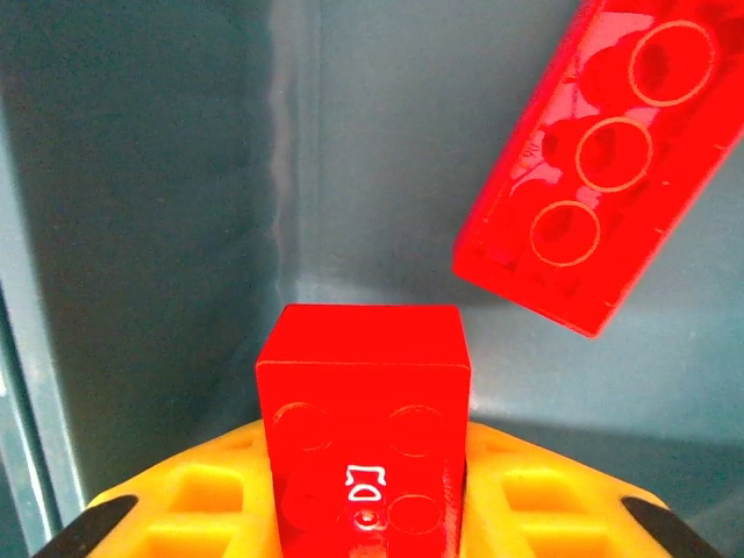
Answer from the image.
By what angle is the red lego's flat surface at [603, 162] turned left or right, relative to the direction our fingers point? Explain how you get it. Normal (right, down, forward): x=-0.22, y=0.34, z=-0.92
Fingers: x=0.01, y=-0.44, z=0.90
Result: 12 deg left
